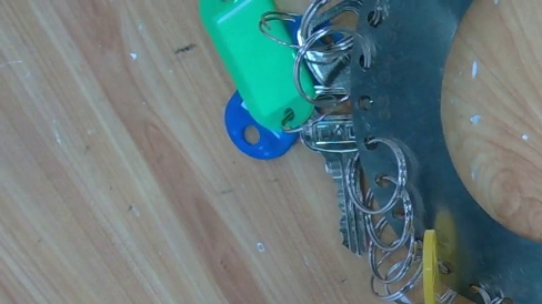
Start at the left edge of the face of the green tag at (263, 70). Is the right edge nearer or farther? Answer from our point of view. nearer
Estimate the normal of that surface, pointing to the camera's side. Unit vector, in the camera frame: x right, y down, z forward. (-0.35, 0.05, -0.93)
